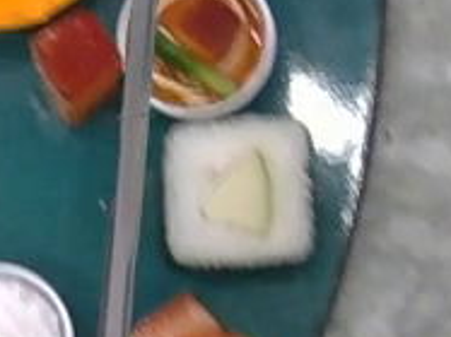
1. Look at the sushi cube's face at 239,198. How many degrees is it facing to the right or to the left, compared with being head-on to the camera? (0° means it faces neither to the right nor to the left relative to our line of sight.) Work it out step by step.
Normal (right, down, forward): [0.14, -0.16, -0.98]
Result: Right by 9°
